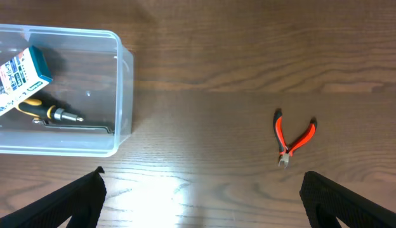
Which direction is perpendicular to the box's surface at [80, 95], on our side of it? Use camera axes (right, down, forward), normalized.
[-0.01, 0.07, -1.00]
